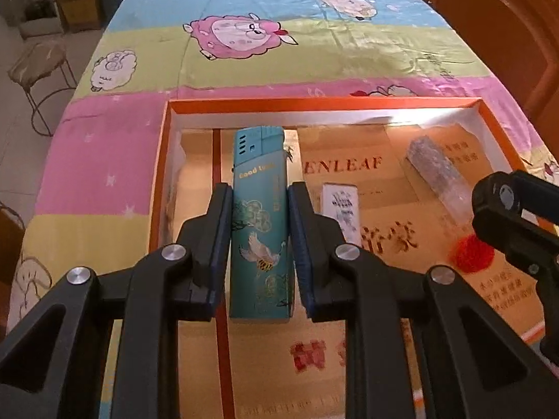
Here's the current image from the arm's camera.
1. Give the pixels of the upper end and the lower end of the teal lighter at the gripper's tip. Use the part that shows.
(259, 126) and (261, 319)
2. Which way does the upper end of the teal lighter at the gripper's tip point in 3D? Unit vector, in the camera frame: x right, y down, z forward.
(-0.04, -0.96, 0.29)
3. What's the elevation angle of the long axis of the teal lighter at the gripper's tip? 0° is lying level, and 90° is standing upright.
12°
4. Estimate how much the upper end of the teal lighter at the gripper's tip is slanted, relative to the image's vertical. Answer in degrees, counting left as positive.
1
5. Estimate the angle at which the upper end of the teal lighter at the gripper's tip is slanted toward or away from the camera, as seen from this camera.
16° away
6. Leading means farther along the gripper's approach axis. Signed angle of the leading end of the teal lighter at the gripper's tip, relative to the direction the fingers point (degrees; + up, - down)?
40
